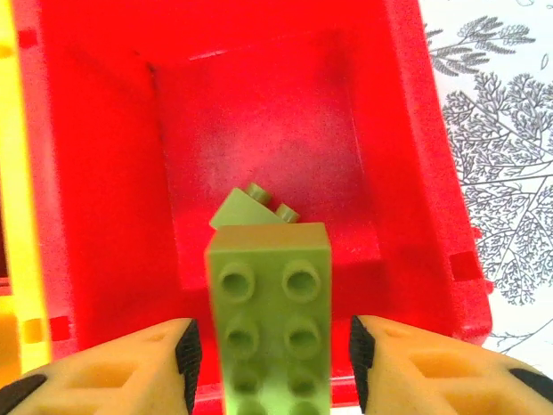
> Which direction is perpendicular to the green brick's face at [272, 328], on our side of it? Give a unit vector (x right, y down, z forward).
(-0.03, 0.25, -0.97)
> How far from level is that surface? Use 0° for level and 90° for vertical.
18°
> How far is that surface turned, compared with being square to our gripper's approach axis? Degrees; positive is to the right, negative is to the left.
-3
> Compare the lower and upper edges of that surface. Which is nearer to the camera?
upper
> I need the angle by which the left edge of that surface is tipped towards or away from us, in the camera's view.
away by 3°
